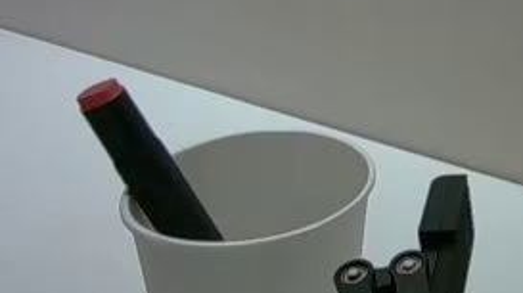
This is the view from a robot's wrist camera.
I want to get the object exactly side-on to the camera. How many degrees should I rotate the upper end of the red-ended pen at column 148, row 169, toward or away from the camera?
Turn it away from the camera by 15 degrees.
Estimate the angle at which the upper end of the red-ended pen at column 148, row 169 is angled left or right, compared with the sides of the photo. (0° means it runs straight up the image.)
Left by 33 degrees.
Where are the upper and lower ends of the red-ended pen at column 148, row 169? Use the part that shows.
column 94, row 86 and column 202, row 251
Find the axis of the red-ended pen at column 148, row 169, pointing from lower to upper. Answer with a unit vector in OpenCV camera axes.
x=-0.48, y=-0.83, z=-0.29
